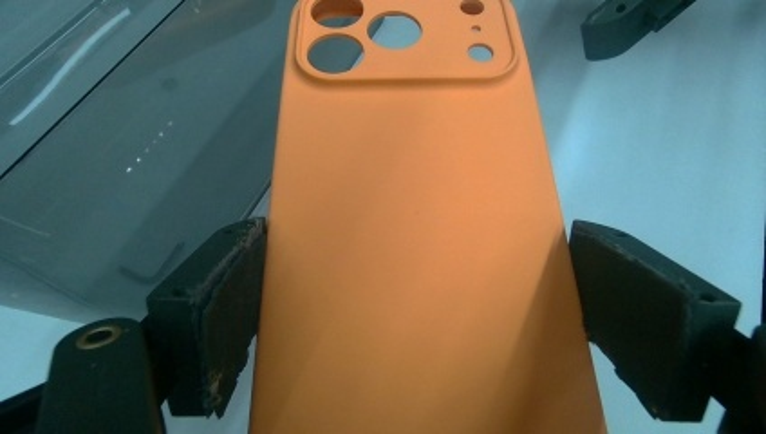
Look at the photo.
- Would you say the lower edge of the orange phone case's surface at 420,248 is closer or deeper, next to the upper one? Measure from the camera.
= closer
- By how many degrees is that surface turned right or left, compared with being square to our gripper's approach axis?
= 0°
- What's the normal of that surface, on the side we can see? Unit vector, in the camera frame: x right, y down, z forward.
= [0.00, -0.37, -0.93]
